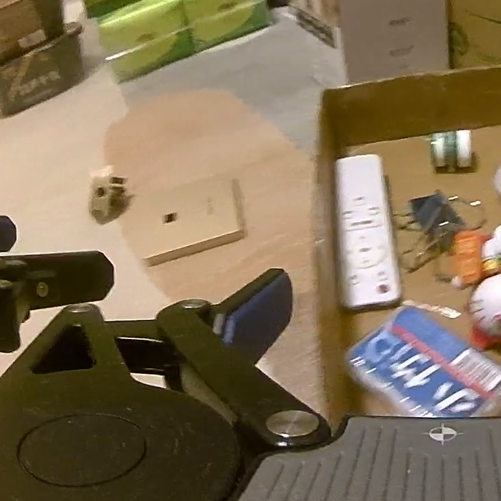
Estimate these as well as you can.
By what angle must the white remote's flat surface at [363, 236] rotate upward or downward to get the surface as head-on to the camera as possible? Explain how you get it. Normal (right, down, forward): [-0.23, -0.62, -0.75]
Result: turn it downward by 40°
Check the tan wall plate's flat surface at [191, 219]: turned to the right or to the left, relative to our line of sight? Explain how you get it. Normal (right, down, forward): [-0.28, -0.68, -0.68]
Result: to the left
